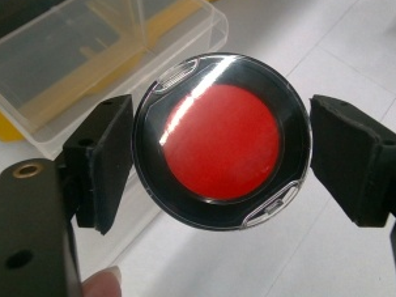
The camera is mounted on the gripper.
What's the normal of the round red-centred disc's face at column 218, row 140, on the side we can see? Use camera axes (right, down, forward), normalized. [0.00, -0.15, -0.99]
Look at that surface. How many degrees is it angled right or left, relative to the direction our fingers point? 1° right
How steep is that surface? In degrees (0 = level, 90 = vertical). 16°
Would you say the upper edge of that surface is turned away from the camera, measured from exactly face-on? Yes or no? Yes
